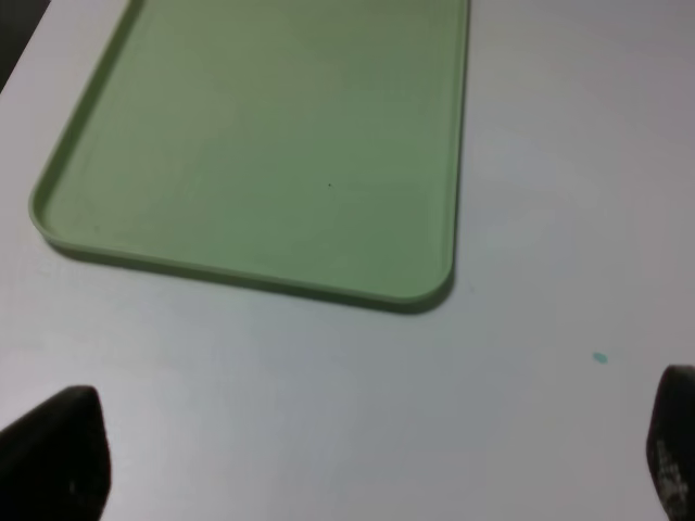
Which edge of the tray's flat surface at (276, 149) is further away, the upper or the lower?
Upper.
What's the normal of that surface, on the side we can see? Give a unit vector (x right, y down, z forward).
[0.09, -0.55, -0.83]
